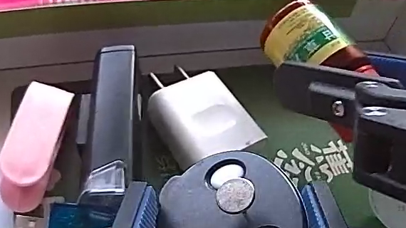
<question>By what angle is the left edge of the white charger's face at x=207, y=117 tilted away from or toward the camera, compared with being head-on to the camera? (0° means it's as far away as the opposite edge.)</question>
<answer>Toward by 13°</answer>
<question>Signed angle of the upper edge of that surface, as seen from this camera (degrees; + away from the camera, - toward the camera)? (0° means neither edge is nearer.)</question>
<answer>37</answer>
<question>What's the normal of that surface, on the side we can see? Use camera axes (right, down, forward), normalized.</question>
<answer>x=0.17, y=-0.60, z=-0.78</answer>
